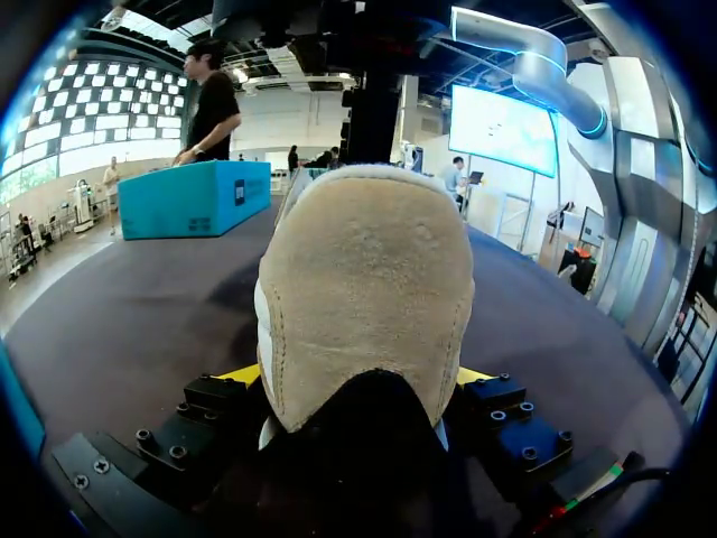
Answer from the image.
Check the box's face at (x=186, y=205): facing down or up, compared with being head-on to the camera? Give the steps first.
Normal (right, down, forward): [0.09, 0.42, -0.90]
Result: Down.
